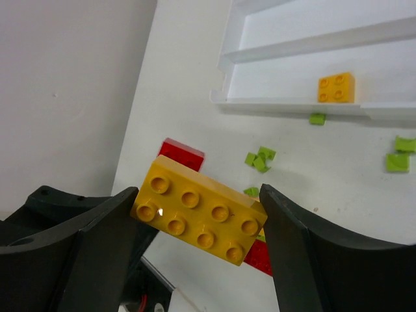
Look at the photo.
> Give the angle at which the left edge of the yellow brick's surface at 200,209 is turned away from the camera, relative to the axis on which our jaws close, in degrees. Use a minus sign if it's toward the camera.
3
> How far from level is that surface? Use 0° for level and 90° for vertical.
47 degrees.
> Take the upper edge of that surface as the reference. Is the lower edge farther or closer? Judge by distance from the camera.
Farther.
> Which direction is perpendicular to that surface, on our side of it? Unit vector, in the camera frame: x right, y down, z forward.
[-0.06, 0.14, -0.99]
